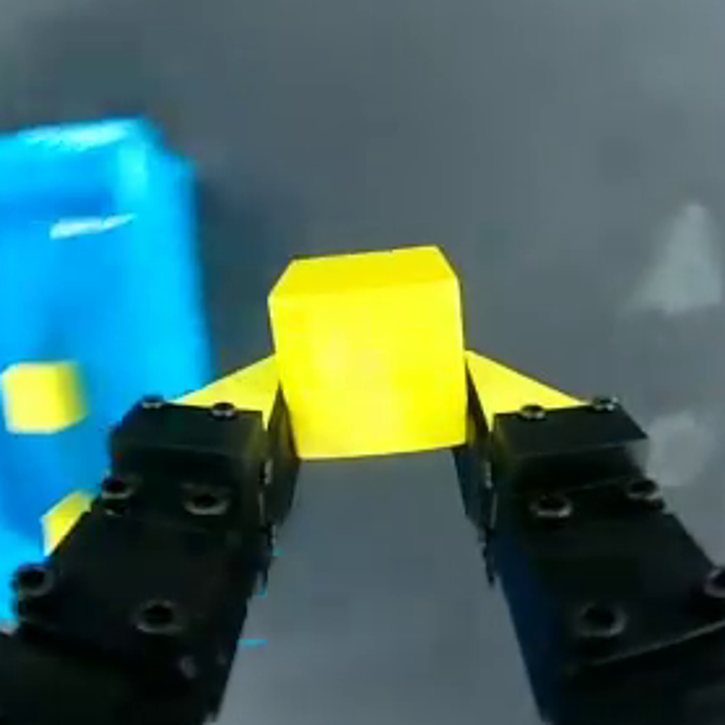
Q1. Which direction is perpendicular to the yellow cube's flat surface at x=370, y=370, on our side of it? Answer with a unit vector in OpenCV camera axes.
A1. x=-0.01, y=0.30, z=-0.95

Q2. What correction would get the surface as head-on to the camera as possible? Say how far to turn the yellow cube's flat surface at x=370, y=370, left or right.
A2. 0°

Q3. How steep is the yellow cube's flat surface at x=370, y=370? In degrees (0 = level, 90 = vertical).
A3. 8°

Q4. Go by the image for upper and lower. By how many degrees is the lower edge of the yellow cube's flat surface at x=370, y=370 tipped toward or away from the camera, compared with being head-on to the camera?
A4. away from the camera by 19°

